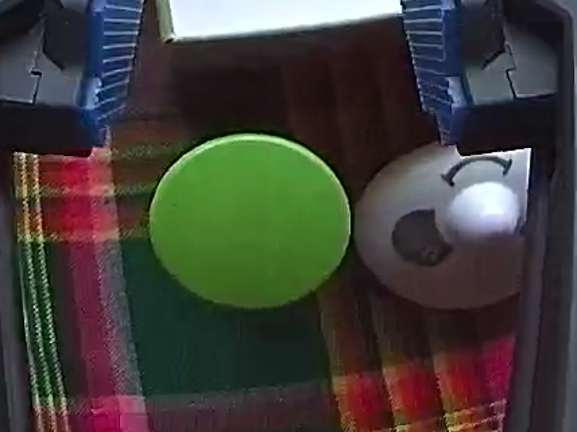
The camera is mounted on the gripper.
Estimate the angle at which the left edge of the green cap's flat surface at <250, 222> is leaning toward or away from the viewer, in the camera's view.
5° toward.
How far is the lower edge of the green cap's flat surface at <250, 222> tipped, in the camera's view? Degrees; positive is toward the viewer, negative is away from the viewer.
-2
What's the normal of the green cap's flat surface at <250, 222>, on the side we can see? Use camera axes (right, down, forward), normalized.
x=0.12, y=0.03, z=-0.99
